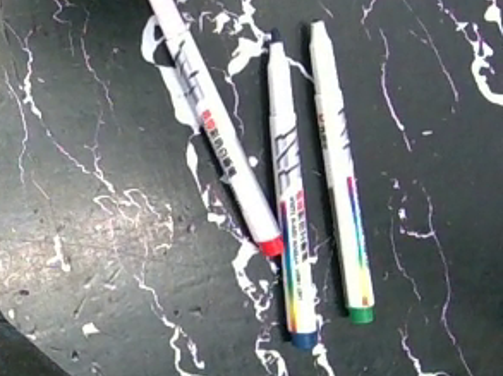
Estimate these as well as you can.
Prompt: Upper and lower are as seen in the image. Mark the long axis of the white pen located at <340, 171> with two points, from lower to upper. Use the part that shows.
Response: <363, 323> and <316, 21>

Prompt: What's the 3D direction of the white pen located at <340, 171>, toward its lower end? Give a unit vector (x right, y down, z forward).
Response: x=0.15, y=0.97, z=0.16

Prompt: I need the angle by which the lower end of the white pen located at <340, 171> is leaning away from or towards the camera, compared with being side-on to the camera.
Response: Away by 9°.

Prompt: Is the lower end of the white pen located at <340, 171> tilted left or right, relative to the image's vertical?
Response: Right.

